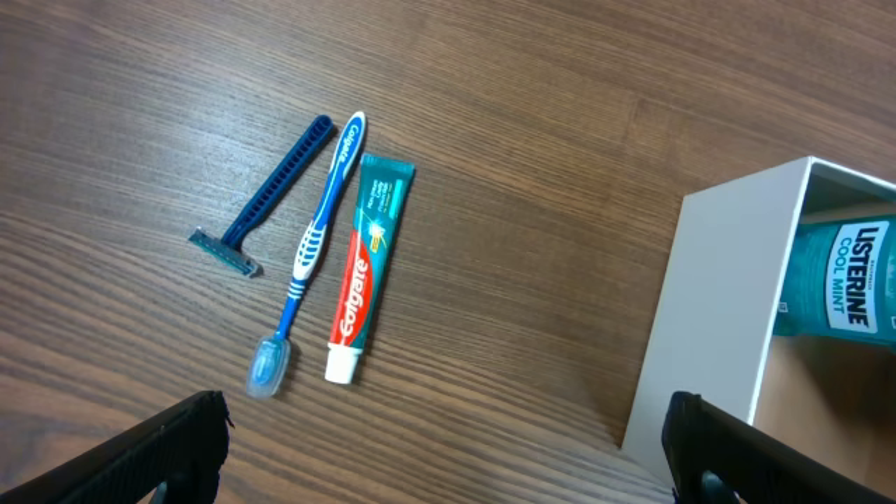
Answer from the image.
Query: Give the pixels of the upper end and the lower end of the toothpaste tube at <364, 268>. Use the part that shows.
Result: <389, 158> and <338, 383>
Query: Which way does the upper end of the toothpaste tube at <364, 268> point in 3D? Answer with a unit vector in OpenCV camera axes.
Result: x=0.18, y=-0.96, z=0.19
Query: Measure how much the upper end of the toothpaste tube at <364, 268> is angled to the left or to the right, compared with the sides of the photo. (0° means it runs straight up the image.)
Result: 13 degrees right.
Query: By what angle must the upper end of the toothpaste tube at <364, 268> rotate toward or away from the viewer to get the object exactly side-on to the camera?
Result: Turn it 8 degrees toward the viewer.
